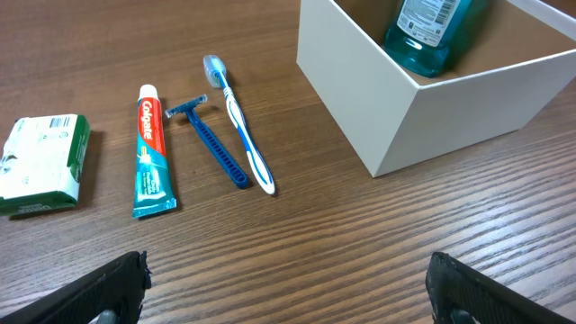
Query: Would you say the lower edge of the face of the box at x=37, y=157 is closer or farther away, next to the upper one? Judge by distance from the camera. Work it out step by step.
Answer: Normal (right, down, forward): (0.09, -0.59, -0.80)
Result: Closer.
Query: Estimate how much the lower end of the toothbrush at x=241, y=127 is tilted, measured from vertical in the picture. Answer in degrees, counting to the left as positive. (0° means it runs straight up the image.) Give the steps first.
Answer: Ends: lower x=272, y=195; upper x=208, y=55
Result: -25
